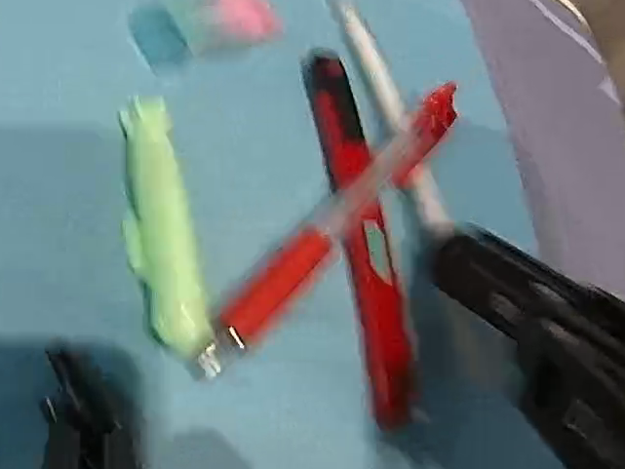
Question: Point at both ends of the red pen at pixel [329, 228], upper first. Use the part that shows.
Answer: [458, 87] and [193, 365]

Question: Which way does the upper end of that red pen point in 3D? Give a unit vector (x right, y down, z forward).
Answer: [0.57, -0.57, 0.58]

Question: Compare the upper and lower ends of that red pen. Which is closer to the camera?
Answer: the lower end

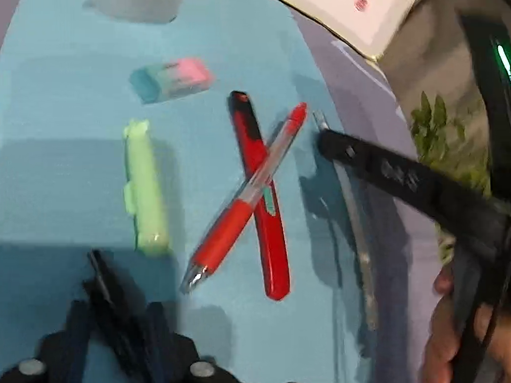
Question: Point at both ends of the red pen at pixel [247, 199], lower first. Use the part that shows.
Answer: [183, 291] and [305, 103]

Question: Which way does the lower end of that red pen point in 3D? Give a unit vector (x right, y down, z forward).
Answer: [-0.43, 0.65, -0.63]

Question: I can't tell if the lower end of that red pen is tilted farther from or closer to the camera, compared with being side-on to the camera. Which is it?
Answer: closer to the camera

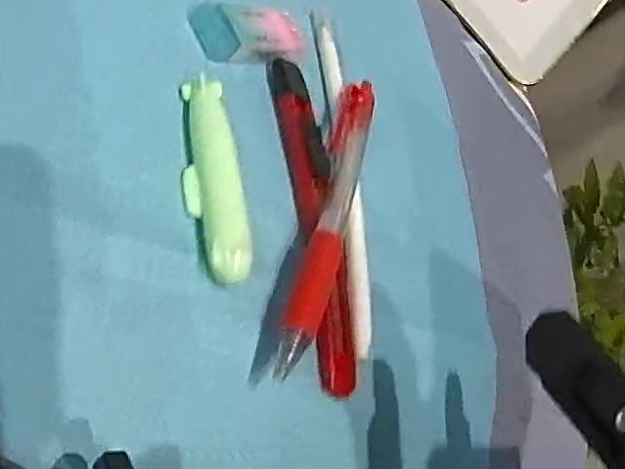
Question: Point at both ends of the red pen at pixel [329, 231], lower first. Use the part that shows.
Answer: [284, 378] and [361, 81]

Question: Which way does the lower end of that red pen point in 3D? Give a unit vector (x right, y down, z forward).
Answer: [-0.23, 0.73, -0.64]

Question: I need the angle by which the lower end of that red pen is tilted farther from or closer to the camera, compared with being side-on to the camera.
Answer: closer to the camera by 44°

